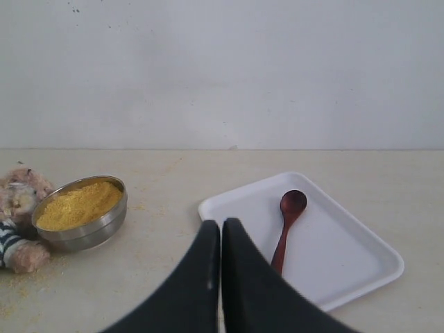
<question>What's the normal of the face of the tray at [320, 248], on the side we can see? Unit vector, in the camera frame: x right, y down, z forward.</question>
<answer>(-0.14, -0.86, -0.50)</answer>
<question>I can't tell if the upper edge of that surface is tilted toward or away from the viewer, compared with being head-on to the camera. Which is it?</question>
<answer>Away</answer>
